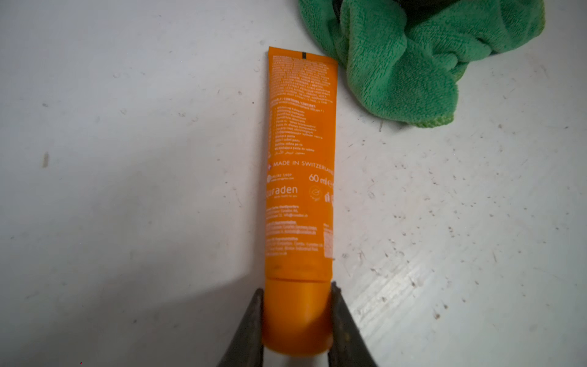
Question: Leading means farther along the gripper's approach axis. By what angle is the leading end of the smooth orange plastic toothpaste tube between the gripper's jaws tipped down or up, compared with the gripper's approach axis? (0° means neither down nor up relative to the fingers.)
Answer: up by 42 degrees

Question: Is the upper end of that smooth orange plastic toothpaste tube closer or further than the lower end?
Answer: further

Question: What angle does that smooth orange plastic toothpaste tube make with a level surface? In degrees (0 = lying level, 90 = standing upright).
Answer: 5 degrees

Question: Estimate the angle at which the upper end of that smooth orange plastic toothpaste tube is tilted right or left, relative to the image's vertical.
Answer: 0 degrees

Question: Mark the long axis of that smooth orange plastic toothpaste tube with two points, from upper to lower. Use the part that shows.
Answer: 299,46 and 302,356

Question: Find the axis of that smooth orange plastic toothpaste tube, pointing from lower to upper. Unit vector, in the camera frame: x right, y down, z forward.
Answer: [0.00, -0.94, 0.35]

